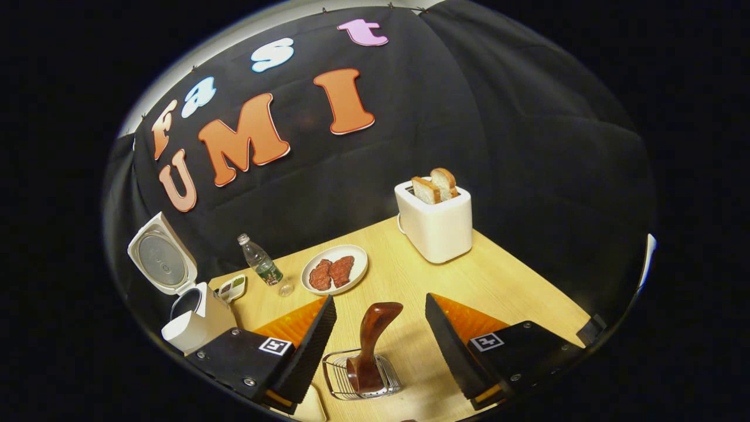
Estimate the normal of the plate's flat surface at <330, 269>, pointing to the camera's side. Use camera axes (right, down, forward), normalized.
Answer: (-0.28, -0.87, -0.41)
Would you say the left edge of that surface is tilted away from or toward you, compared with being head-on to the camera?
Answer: Away from me.
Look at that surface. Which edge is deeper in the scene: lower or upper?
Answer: The upper edge.
